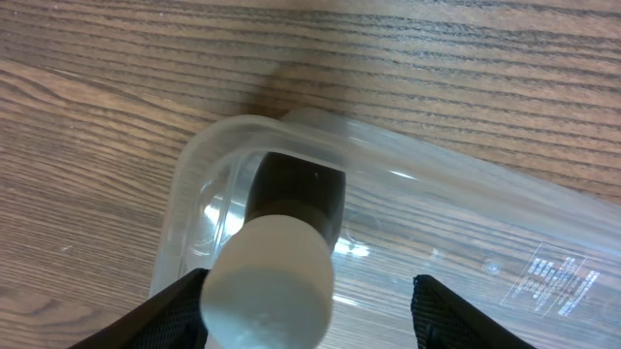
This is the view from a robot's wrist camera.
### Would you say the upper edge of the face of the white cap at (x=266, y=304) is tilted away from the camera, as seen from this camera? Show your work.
Normal (right, down, forward): (-0.04, 0.21, -0.98)
Result: no

